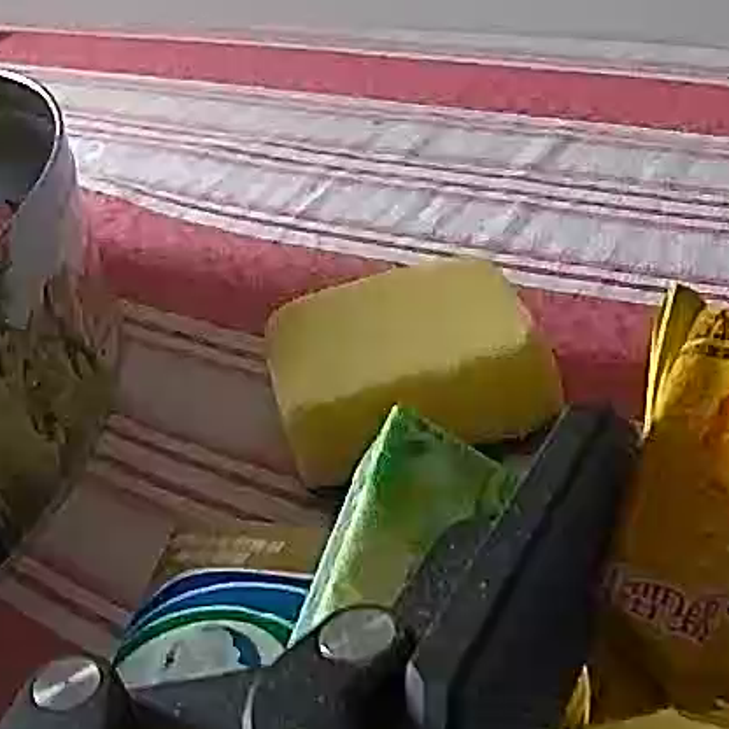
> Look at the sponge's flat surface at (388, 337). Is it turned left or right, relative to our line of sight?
left
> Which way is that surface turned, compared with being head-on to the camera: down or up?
up
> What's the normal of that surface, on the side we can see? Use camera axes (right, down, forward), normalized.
(-0.22, -0.77, -0.60)
